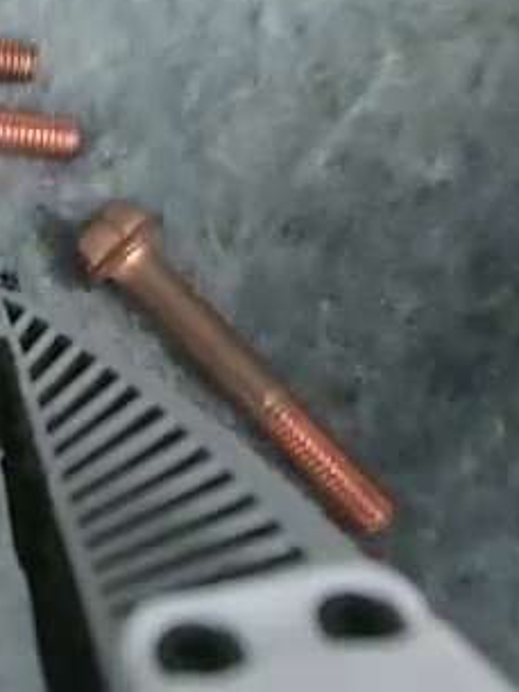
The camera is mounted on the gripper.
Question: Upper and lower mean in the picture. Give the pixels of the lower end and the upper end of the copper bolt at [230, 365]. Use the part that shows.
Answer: [385, 528] and [93, 220]

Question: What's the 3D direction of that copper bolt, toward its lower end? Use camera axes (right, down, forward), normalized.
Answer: (0.68, 0.72, 0.10)

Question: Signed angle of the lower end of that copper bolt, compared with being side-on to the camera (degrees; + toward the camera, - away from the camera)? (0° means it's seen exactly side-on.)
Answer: -6

